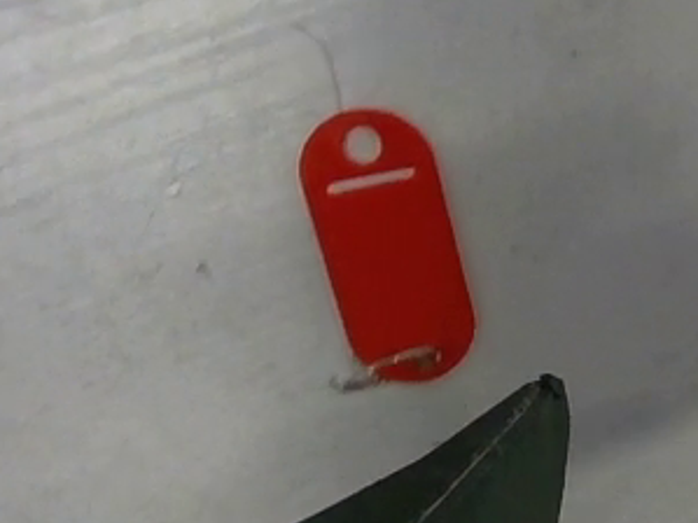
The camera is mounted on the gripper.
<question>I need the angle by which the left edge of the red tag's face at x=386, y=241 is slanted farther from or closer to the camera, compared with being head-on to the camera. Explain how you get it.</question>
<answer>Normal (right, down, forward): [-0.06, 0.21, -0.97]
Result: 2° farther</answer>
